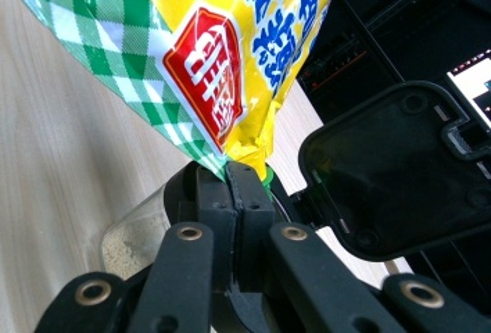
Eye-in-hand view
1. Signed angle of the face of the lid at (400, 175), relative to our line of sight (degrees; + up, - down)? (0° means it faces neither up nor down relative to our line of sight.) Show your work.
Normal (right, down, forward): [-0.42, -0.02, -0.91]
Result: 0
